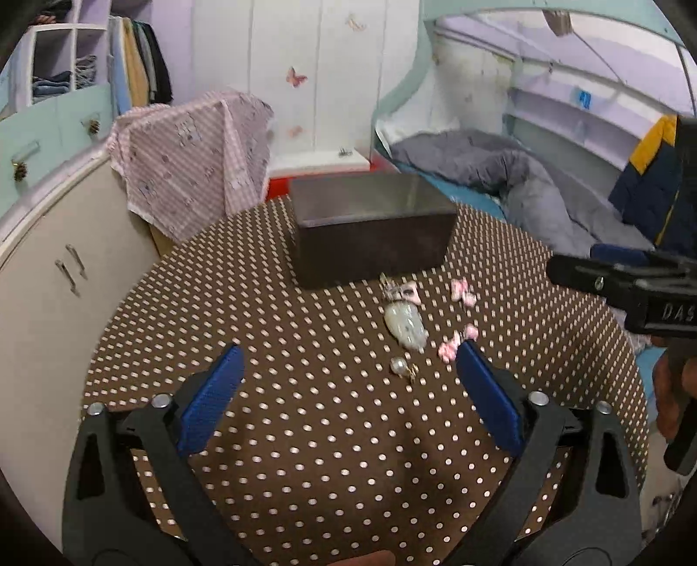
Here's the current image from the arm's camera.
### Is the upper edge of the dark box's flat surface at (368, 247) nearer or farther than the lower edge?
nearer

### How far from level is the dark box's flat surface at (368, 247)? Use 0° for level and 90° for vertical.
90 degrees

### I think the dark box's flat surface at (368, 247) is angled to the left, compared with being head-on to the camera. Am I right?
no

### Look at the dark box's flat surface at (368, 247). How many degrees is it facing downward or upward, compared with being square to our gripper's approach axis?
downward by 26 degrees

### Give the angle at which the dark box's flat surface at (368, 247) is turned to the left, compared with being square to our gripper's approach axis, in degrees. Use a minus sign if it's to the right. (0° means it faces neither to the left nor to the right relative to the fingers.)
-16

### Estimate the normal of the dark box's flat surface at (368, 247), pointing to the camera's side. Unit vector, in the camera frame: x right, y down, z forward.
x=0.25, y=0.68, z=-0.69

